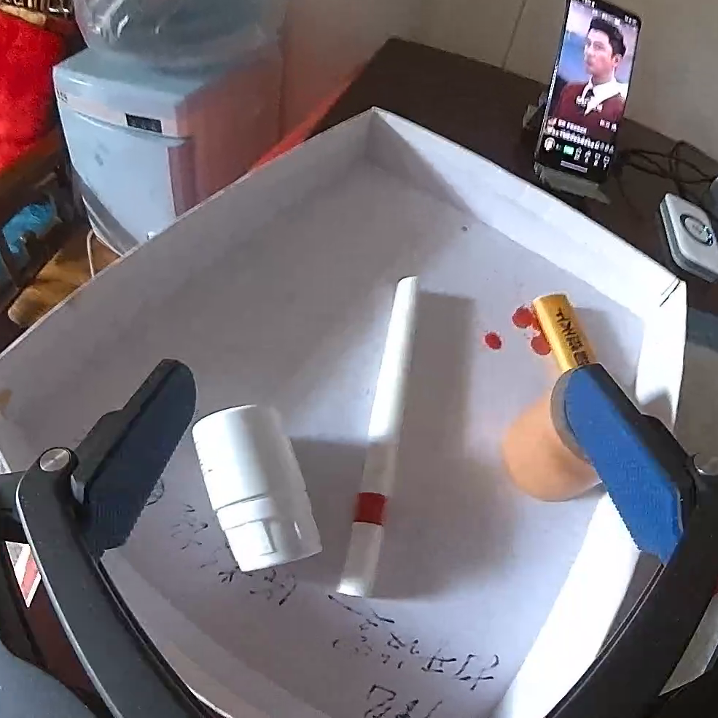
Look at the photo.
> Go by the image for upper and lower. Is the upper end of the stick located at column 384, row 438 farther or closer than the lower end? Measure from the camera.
farther
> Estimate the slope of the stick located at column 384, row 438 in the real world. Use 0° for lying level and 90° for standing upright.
1 degree
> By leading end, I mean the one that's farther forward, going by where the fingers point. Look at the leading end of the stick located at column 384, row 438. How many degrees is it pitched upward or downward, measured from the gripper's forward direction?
upward by 28 degrees
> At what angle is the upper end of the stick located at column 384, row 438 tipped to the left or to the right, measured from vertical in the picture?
to the right by 10 degrees
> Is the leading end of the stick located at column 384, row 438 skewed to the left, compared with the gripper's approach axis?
no
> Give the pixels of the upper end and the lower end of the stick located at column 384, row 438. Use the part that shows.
column 409, row 275 and column 355, row 597
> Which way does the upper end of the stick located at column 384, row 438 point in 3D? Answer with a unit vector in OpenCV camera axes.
[0.18, -0.83, 0.53]
